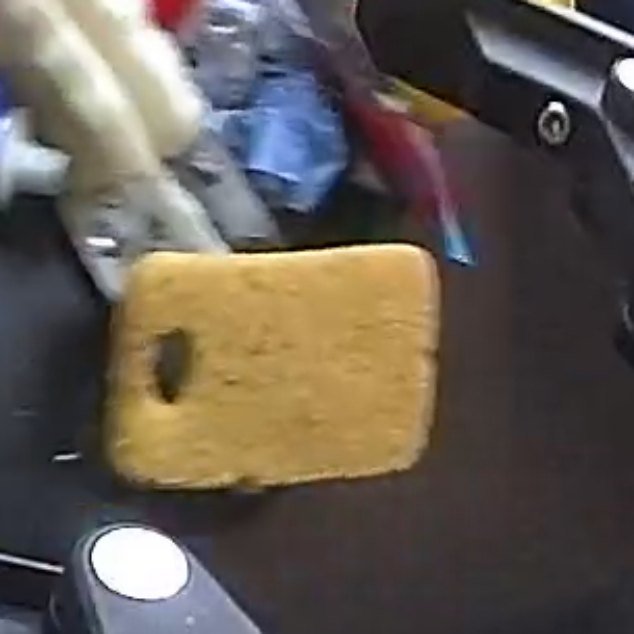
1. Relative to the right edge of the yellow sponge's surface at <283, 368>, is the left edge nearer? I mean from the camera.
yes
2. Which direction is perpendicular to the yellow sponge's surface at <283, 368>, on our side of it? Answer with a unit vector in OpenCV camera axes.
x=0.43, y=-0.02, z=-0.90
